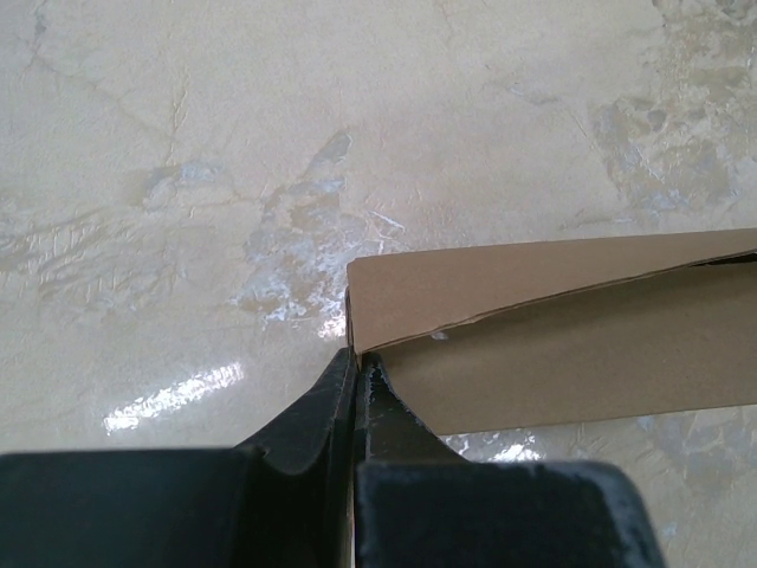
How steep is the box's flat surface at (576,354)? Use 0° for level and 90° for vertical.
3°
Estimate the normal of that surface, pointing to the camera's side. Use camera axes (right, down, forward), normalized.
[0.03, -0.26, -0.97]
